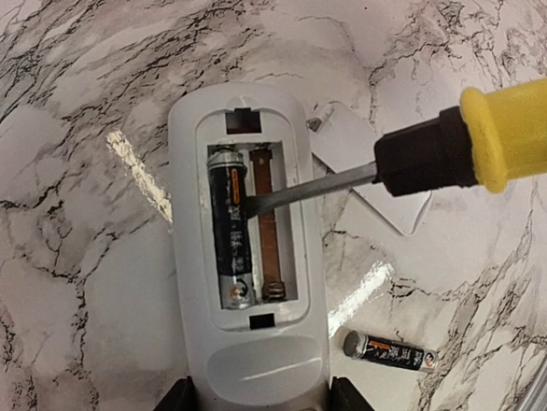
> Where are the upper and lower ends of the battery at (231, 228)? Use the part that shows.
(225, 146) and (237, 309)
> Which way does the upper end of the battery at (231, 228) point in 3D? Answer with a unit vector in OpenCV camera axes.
(-0.09, -0.99, 0.14)
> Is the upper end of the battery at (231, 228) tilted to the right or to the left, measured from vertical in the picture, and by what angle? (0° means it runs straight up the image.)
4° left
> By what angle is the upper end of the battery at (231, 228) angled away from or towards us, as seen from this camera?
5° away
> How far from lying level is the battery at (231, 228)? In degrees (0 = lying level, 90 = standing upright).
1°
